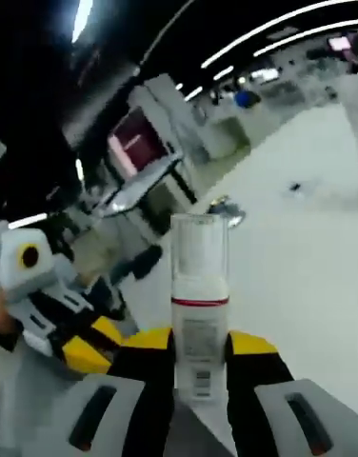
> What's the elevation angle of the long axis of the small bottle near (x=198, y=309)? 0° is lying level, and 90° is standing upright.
46 degrees
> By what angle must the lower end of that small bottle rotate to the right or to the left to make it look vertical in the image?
0 degrees
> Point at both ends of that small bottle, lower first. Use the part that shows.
(x=199, y=402) and (x=198, y=214)
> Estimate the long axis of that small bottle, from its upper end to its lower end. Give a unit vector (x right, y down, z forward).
[0.00, 1.00, -0.01]
